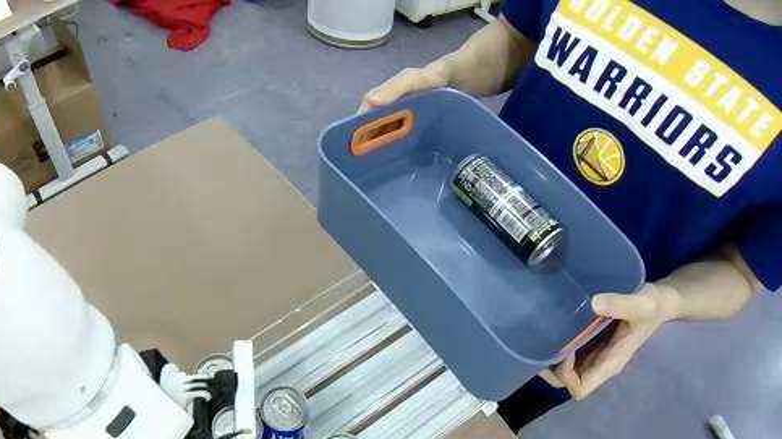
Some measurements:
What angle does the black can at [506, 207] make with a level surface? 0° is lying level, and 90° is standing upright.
1 deg
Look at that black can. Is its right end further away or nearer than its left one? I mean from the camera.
nearer
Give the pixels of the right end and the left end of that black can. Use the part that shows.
[551, 252] and [459, 163]
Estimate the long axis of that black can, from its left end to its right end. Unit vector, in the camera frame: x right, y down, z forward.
[0.64, 0.65, -0.42]
